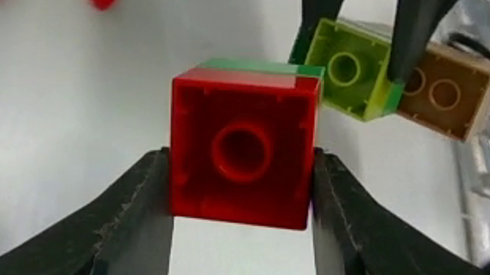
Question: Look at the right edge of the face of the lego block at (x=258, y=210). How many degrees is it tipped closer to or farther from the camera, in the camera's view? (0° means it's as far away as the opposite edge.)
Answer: 6° closer to the camera

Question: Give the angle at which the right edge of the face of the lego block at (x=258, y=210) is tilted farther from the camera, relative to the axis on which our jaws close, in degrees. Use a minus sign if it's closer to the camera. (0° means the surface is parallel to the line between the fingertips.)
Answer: -5

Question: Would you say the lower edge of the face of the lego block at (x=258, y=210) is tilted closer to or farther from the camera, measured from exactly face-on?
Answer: farther from the camera

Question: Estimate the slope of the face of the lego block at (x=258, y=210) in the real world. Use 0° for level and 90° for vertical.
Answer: 58°

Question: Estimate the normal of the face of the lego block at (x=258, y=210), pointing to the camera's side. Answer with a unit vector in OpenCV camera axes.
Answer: x=-0.13, y=0.12, z=-0.98

